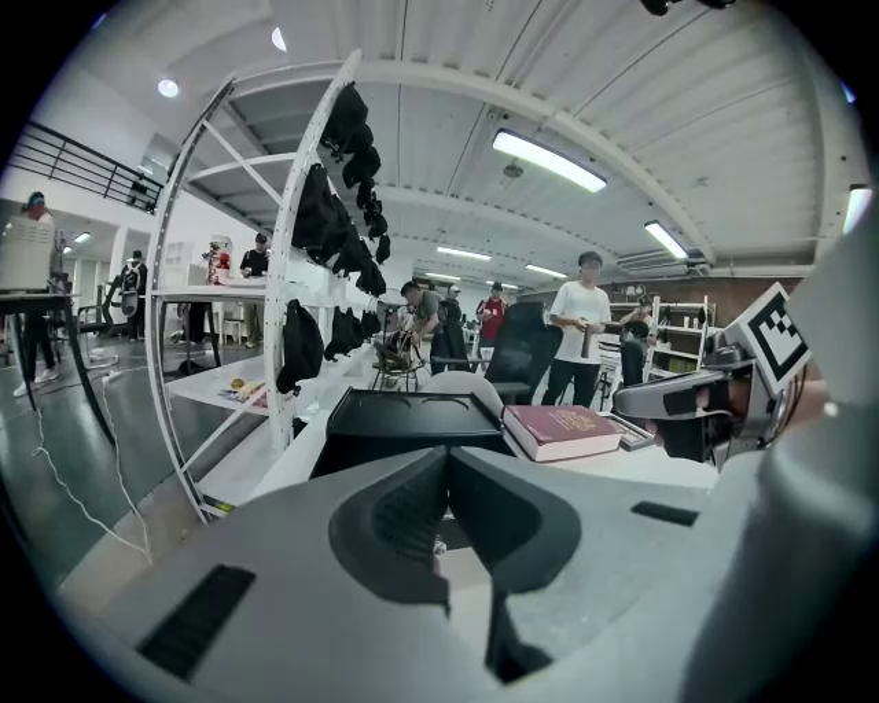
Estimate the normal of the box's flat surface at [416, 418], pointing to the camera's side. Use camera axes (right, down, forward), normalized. [0.11, -0.97, -0.21]
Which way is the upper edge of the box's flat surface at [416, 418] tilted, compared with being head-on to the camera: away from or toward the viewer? Away
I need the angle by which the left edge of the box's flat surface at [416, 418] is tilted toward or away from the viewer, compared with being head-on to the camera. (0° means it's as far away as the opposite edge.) 8° toward
